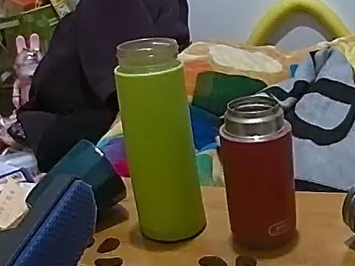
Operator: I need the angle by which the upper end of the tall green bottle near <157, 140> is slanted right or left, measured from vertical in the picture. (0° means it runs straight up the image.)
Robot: 9° left
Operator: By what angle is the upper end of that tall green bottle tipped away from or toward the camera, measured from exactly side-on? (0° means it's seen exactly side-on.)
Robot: 22° toward
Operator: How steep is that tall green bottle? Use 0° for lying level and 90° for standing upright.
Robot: 89°
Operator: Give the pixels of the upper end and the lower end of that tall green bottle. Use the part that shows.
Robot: <145, 38> and <175, 241>
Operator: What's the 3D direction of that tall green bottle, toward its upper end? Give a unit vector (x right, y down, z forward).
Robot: [-0.12, -0.93, -0.35]
